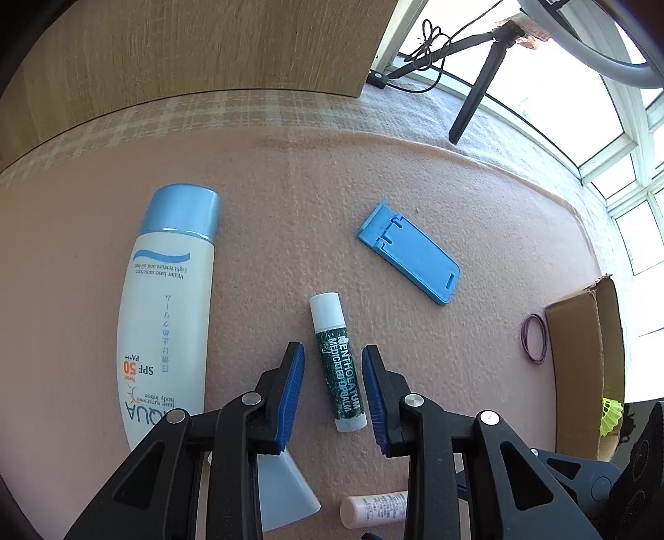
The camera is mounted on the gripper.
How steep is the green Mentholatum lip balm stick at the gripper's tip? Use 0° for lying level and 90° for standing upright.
0 deg
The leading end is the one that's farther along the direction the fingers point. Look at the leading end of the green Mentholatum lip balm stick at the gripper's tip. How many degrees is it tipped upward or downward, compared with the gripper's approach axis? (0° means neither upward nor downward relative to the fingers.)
upward by 60 deg
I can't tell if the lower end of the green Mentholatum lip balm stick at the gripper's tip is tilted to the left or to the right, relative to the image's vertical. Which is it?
to the right
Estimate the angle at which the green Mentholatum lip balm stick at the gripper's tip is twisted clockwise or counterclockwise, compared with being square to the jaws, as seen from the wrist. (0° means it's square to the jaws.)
counterclockwise by 15 deg
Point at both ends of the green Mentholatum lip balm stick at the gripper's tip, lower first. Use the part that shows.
x=354, y=431 and x=322, y=293
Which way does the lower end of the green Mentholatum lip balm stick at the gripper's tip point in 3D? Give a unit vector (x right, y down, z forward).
[0.22, 0.93, -0.30]
